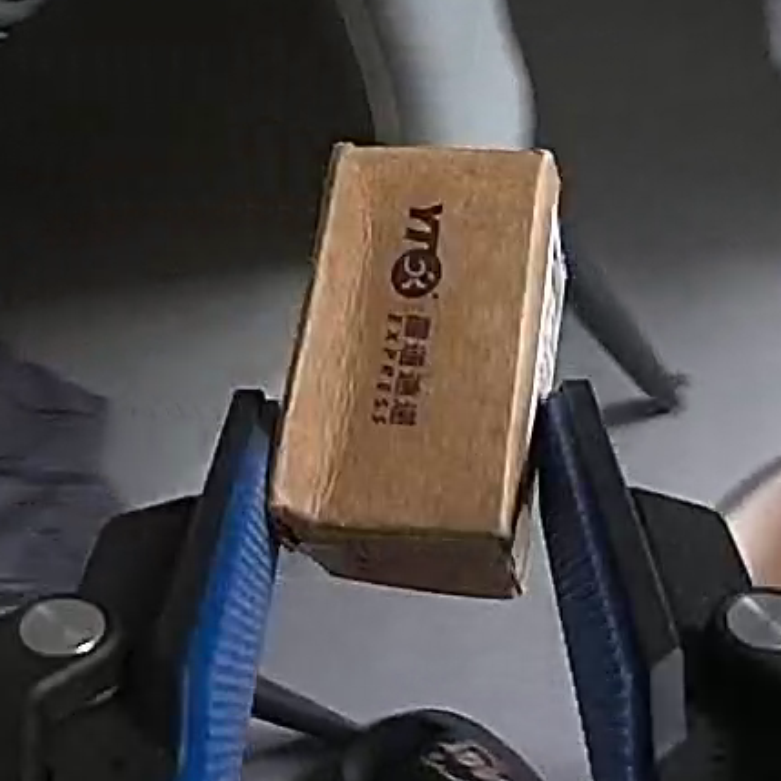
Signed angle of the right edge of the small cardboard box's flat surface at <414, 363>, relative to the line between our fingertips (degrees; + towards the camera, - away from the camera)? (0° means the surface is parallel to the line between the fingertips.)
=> 8
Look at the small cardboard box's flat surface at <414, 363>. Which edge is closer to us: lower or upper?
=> lower
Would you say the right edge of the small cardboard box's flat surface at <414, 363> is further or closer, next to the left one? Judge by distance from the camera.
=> closer
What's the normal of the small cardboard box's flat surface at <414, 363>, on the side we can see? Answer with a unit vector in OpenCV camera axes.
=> [-0.15, -0.37, -0.92]
